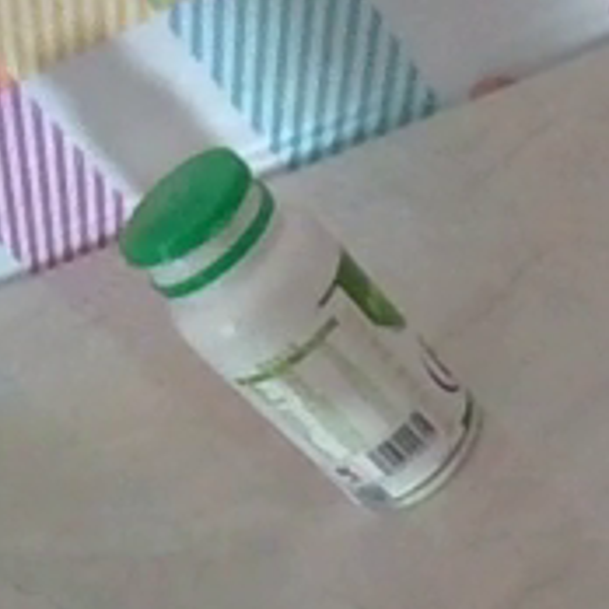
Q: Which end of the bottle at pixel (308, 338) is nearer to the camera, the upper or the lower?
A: Upper.
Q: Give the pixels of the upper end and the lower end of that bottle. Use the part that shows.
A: (158, 183) and (446, 481)
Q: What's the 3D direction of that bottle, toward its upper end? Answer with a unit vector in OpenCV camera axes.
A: x=-0.63, y=-0.67, z=-0.38
